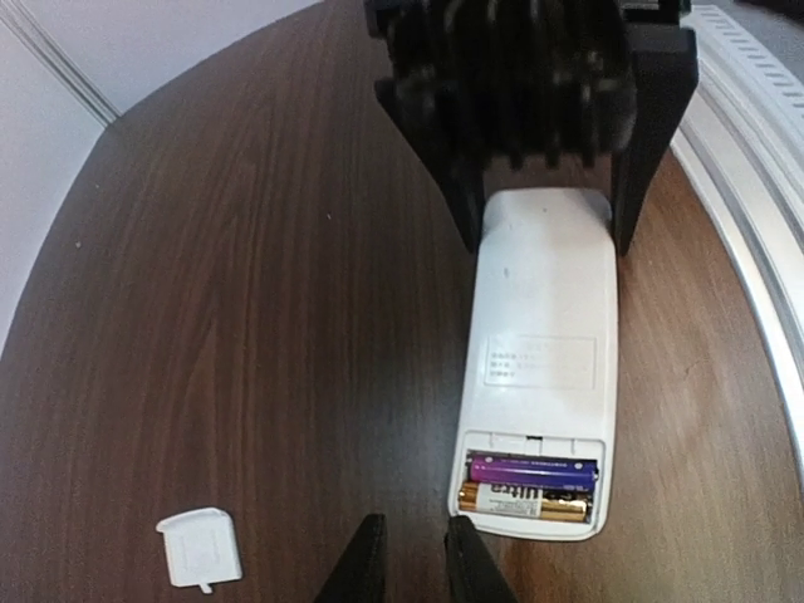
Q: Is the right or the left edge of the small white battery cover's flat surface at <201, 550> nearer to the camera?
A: Right.
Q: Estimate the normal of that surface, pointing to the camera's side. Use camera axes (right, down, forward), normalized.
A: (-0.33, -0.45, -0.83)
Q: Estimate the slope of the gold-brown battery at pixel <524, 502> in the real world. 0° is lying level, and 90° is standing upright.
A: 3 degrees.
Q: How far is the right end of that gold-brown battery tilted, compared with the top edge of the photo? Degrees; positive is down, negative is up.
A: 5
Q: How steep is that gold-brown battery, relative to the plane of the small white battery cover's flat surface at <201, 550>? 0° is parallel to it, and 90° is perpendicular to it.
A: 3 degrees.
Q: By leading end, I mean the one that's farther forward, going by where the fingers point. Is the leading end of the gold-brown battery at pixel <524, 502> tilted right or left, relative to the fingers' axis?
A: Left.
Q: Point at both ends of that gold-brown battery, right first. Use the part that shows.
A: <590, 507> and <458, 495>
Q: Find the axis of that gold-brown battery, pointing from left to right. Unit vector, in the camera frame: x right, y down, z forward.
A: (0.94, 0.03, -0.33)
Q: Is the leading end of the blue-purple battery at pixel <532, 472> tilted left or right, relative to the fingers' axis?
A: Left.
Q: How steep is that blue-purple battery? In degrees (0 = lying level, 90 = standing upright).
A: 3 degrees.
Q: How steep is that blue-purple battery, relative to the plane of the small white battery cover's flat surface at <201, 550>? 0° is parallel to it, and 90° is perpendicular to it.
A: 3 degrees.
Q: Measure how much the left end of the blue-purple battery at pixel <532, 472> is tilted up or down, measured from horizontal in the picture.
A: Up by 5 degrees.
